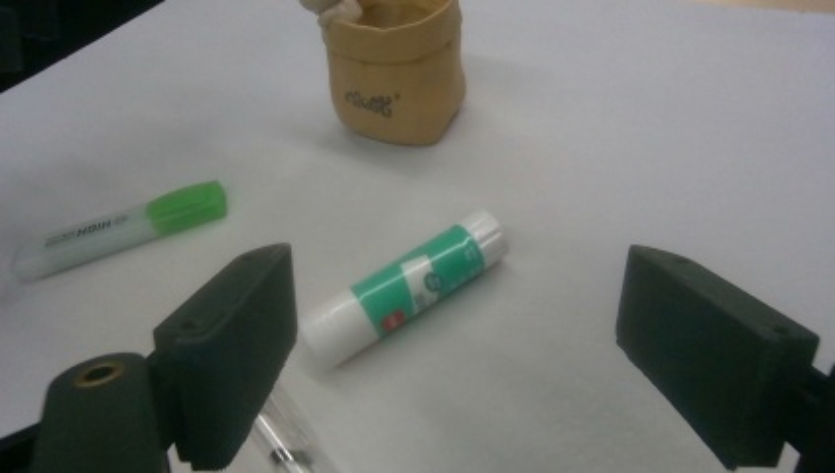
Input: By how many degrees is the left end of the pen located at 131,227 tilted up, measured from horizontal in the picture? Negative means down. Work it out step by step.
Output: Ends: left 10,266; right 226,196
Result: -18
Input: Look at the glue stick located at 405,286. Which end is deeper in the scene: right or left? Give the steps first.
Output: Ends: left 306,347; right 501,227
Axis, right to left (right, down, forward): [-0.84, 0.49, -0.24]
Result: the right end
